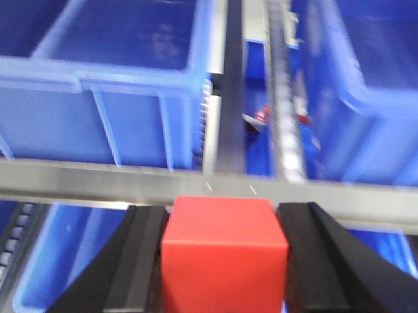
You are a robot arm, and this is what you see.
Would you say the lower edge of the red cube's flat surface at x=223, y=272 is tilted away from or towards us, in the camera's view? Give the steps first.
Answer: Normal (right, down, forward): (0.01, 0.36, -0.93)
Result: Away from us.
